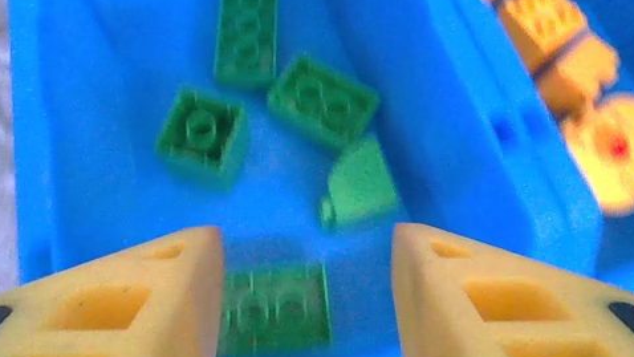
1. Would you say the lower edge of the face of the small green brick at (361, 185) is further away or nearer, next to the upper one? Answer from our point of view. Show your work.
Normal (right, down, forward): [0.06, -0.28, -0.96]
Result: nearer
